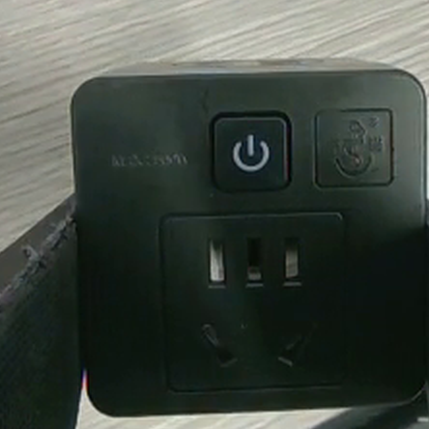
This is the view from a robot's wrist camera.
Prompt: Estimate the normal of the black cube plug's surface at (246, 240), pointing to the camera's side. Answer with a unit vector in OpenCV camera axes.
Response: (-0.03, 0.18, -0.98)

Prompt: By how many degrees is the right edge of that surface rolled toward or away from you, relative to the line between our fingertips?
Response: 2 deg away

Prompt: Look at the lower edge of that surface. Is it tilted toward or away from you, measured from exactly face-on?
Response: away

